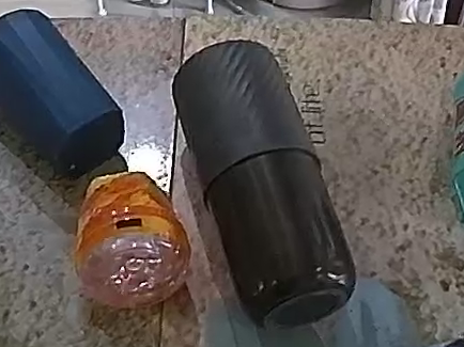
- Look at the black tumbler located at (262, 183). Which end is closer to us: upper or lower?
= lower
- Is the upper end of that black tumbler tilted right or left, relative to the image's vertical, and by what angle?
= 18° left
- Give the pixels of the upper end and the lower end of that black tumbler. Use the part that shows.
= (215, 44) and (307, 324)
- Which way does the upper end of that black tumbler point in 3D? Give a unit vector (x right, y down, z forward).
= (-0.26, -0.84, 0.48)
